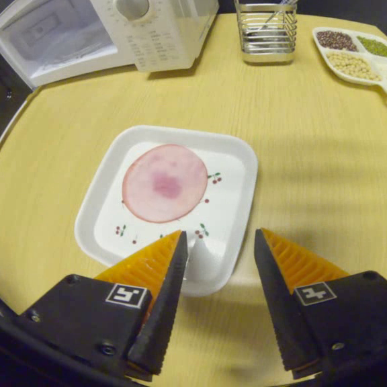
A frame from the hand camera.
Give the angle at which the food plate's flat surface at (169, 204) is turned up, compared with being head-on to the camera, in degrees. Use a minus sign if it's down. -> 14
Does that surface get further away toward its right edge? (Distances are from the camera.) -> No.
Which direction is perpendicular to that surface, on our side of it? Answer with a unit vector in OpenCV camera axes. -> (-0.23, -0.27, -0.93)
